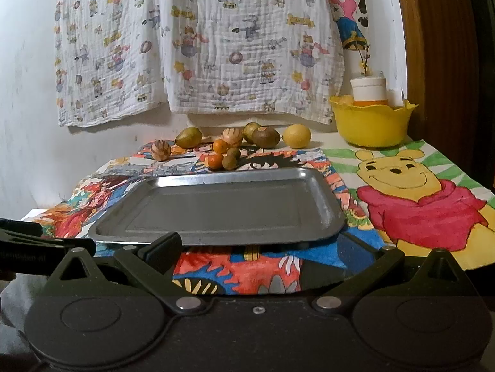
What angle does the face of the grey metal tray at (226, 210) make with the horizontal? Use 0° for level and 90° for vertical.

1°.

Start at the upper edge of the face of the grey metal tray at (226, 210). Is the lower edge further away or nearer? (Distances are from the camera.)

Nearer.

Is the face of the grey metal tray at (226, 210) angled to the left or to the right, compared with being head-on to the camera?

To the left.

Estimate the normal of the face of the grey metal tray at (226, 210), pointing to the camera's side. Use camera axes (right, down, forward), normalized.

(-0.11, -0.91, -0.41)

